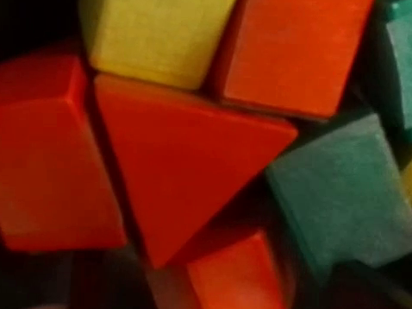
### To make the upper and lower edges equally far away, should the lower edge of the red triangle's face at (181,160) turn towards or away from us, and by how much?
turn it towards us by 24°

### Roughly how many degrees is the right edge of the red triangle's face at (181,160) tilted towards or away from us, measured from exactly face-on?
away by 7°

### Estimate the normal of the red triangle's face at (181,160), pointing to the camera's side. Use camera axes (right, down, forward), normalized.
(0.14, 0.39, -0.91)

